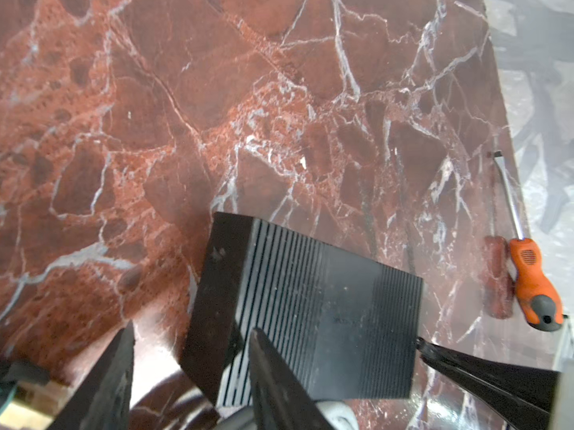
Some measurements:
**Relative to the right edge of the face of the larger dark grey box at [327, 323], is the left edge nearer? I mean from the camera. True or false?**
true

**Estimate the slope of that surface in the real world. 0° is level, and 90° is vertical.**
0 degrees

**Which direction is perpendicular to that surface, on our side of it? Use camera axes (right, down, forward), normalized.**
(0.73, 0.04, -0.68)

